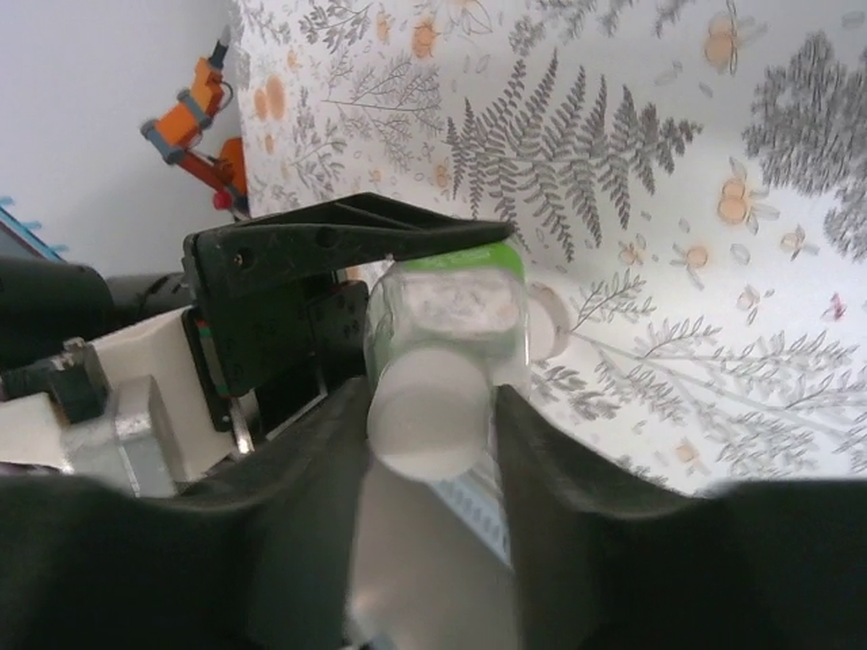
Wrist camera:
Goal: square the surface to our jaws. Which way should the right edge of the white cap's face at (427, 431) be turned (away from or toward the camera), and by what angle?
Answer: Turn it toward the camera by 3 degrees
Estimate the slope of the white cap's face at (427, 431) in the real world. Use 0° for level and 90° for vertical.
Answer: 55 degrees
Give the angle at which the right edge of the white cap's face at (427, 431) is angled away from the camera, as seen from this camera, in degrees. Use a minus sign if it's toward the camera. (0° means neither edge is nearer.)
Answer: 2
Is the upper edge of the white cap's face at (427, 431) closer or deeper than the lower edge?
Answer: Closer
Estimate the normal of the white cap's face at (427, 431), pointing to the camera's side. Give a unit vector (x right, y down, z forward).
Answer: [0.04, 0.21, -0.98]
